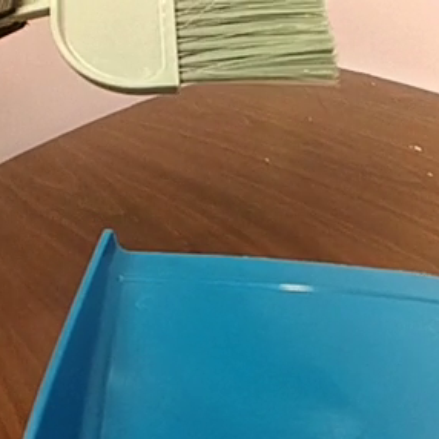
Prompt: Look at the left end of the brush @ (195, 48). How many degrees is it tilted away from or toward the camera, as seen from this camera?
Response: 5 degrees away

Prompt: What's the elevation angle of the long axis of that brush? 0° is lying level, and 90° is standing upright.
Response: 7 degrees

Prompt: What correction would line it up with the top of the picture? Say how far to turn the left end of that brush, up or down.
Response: Turn it 1 degree up

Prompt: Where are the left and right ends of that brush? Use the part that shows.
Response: (50, 57) and (339, 54)

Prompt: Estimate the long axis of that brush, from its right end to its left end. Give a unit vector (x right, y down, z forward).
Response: (-1.00, -0.01, 0.03)

